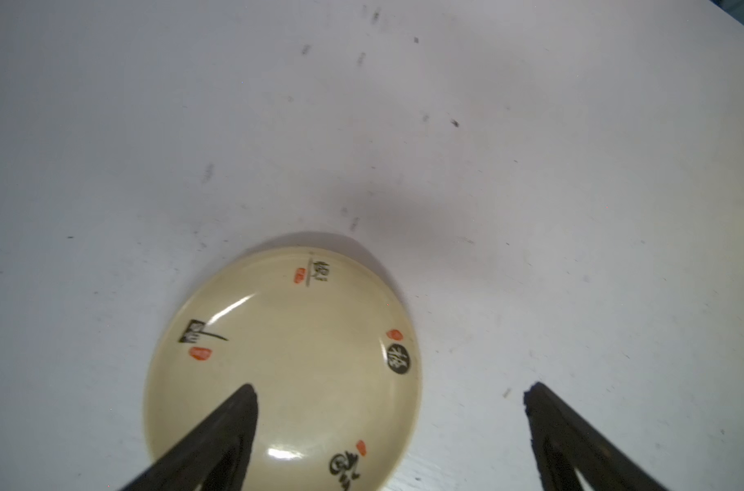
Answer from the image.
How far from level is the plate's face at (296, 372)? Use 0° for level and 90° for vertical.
0°
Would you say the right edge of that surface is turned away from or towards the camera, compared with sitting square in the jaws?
away from the camera
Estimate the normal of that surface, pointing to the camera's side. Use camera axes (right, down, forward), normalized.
x=0.12, y=-0.09, z=-0.99
